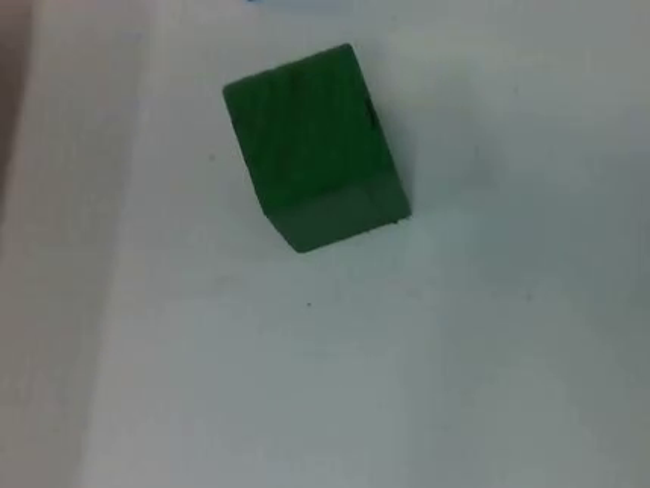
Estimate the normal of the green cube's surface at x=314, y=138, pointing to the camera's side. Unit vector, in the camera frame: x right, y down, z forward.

(-0.20, -0.30, -0.93)

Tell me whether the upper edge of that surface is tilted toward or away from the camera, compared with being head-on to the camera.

away

